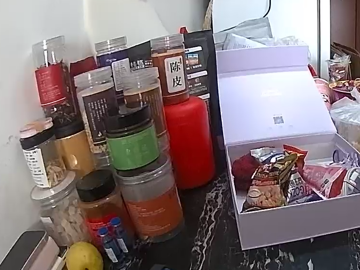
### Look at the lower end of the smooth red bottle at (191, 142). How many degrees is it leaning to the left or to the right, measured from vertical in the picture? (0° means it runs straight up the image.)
Right by 7°

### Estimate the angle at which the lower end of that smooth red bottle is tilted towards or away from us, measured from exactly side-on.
Away by 18°

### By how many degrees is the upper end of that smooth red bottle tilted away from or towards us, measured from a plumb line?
Away by 3°

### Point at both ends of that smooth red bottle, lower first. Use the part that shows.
(197, 187) and (186, 96)

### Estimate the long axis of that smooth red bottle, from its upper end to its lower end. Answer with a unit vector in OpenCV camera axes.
[0.14, 0.95, 0.27]

